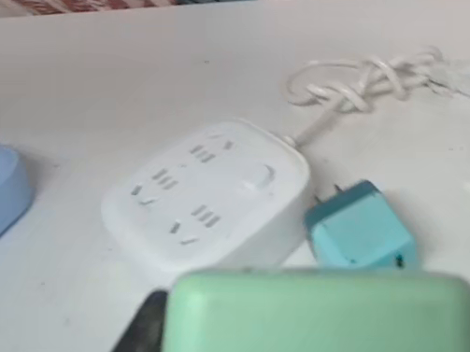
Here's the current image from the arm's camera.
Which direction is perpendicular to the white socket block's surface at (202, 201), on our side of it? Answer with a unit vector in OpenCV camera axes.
x=-0.23, y=-0.75, z=-0.62
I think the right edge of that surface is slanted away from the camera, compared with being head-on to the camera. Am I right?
No.
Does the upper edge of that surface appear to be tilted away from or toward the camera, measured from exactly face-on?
Away from the camera.
